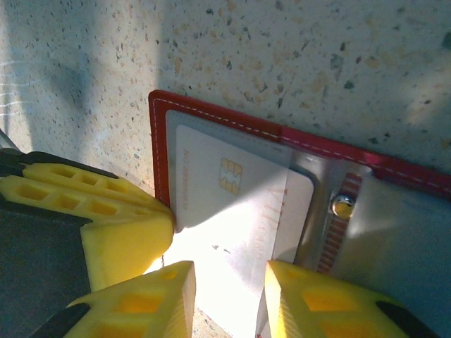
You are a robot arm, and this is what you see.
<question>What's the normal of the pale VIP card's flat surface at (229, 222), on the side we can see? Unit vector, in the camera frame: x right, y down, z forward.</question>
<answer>(-0.65, 0.29, -0.70)</answer>
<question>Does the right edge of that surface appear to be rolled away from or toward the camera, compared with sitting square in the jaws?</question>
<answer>toward</answer>
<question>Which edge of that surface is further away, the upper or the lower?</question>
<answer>lower</answer>
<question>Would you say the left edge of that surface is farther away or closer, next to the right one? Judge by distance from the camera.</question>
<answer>farther away</answer>
